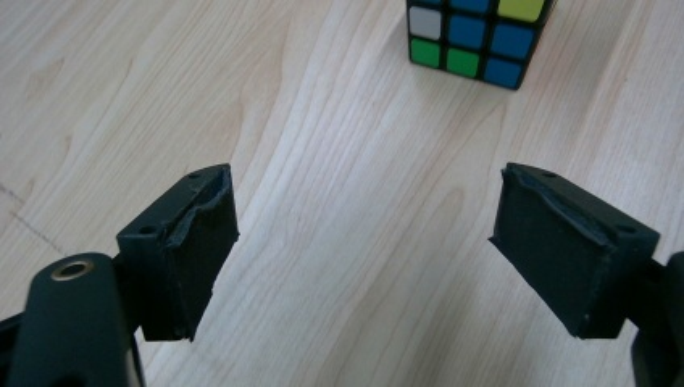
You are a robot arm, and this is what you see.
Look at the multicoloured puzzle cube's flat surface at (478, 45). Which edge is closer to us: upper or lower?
The upper edge
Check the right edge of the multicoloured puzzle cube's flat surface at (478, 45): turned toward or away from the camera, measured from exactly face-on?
Toward the camera
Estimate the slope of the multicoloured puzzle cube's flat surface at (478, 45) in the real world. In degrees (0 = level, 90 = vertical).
86 degrees
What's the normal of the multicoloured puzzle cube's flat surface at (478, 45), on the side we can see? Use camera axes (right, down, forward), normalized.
x=-0.48, y=0.83, z=-0.30
